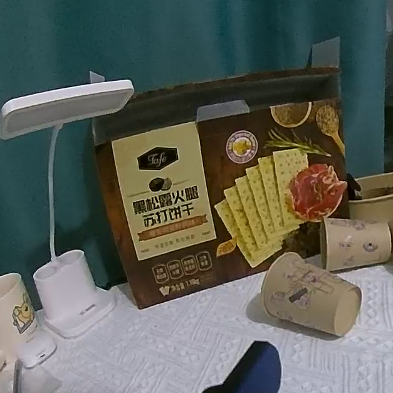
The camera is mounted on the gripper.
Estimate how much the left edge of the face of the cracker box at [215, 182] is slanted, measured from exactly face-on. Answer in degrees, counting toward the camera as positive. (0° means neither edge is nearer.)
8
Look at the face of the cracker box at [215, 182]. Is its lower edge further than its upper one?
yes
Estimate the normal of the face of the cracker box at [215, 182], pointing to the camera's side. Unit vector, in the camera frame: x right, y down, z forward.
x=0.10, y=0.21, z=-0.97
